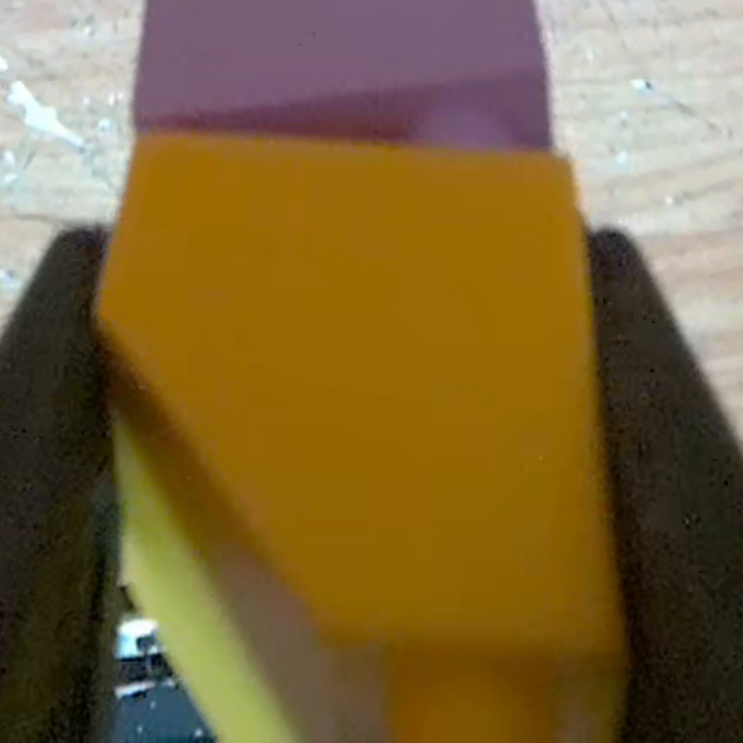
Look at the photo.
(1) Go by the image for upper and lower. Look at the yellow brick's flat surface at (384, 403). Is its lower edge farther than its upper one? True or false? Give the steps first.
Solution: Normal (right, down, forward): [0.00, -0.41, -0.91]
Result: False
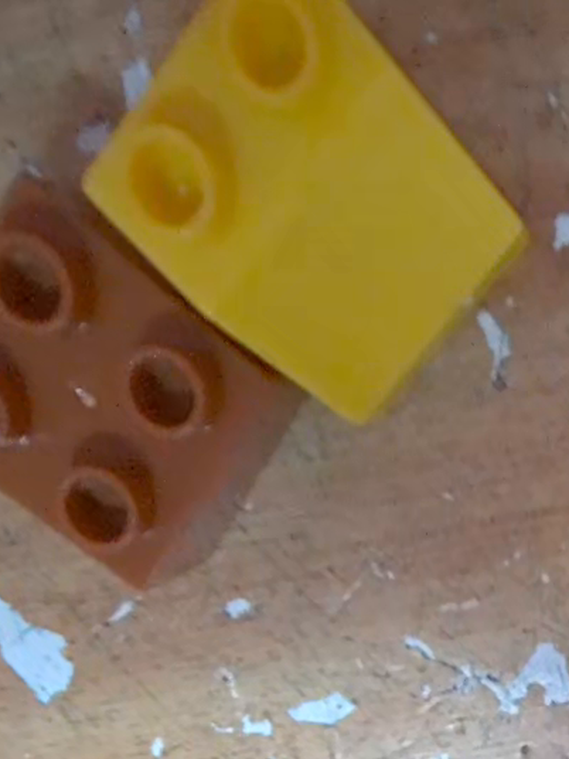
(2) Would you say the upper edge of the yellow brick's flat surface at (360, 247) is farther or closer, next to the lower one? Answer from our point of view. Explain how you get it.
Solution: Normal (right, down, forward): [0.30, 0.48, -0.83]
Result: Closer
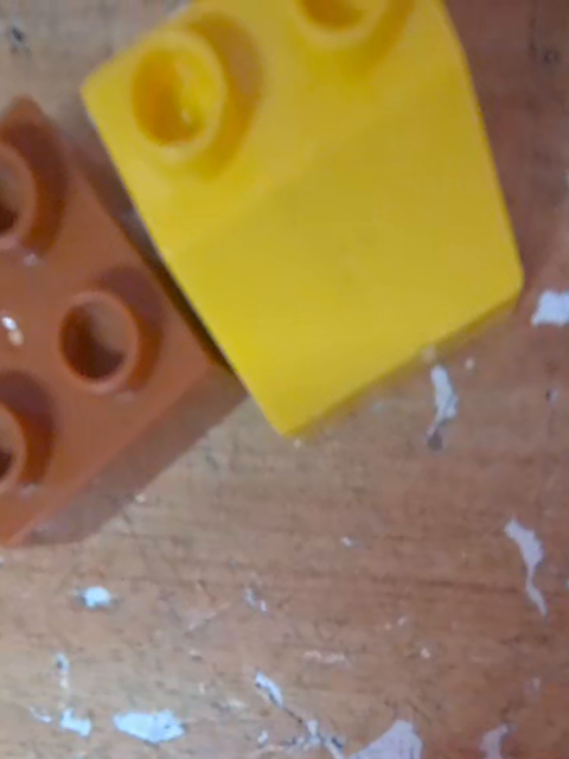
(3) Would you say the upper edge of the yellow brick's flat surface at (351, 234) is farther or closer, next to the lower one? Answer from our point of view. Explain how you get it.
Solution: Normal (right, down, forward): [0.15, 0.47, -0.87]
Result: Closer
